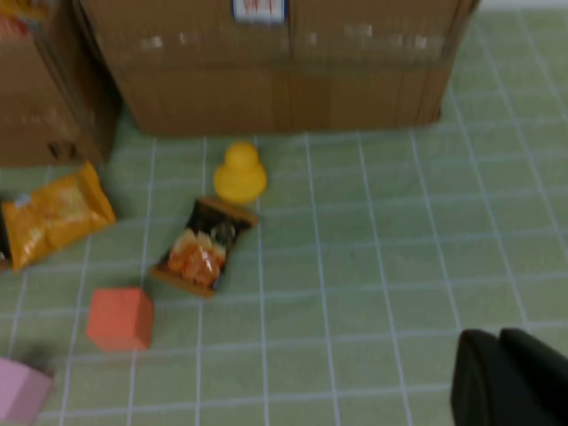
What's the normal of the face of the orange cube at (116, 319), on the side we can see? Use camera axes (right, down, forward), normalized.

[-0.05, -0.51, -0.86]

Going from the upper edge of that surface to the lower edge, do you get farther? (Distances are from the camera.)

no

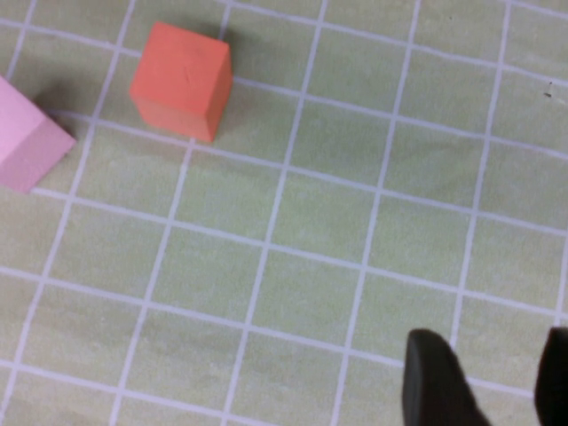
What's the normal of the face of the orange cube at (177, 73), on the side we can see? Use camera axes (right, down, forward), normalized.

[0.05, -0.18, -0.98]

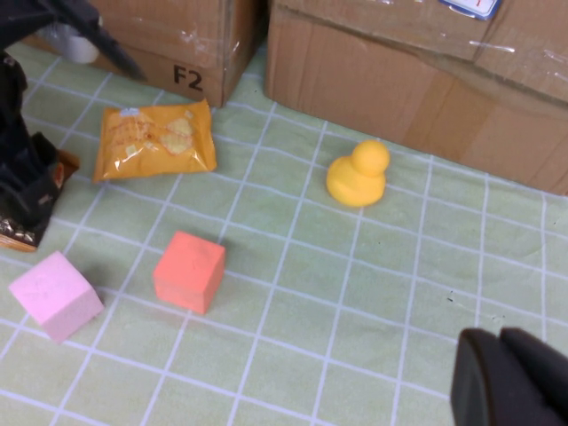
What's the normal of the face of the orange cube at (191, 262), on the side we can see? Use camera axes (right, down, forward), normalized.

[0.11, -0.53, -0.84]

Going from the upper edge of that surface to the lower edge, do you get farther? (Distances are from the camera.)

no

